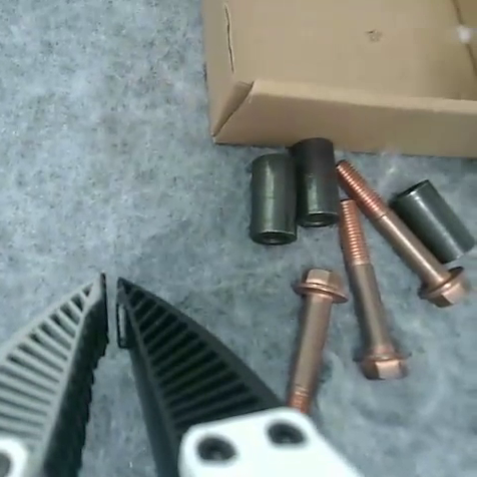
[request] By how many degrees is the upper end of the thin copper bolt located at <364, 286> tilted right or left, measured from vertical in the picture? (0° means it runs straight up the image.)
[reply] Left by 14°.
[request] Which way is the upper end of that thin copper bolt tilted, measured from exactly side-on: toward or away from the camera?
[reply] Away.
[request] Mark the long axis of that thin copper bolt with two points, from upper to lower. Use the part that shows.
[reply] <342, 200> and <388, 379>
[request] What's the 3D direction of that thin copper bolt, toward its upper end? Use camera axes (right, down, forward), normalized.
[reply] (-0.16, -0.94, 0.29)
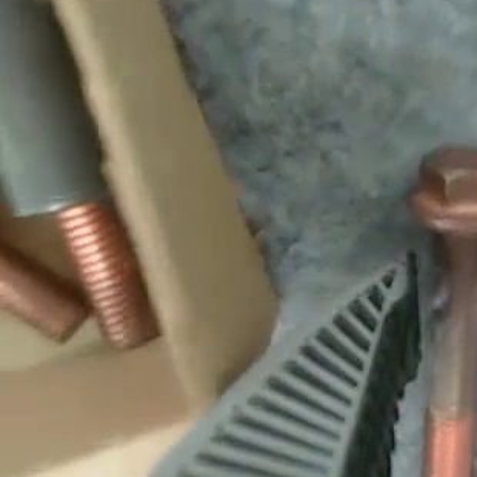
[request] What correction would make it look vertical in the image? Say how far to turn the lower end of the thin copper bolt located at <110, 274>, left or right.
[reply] Turn it left by 21°.
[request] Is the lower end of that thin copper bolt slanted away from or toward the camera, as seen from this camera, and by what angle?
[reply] Away by 12°.
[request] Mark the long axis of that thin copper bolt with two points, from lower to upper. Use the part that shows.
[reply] <138, 345> and <82, 202>
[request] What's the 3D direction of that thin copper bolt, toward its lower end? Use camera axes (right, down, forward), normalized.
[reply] (0.30, 0.93, 0.21)
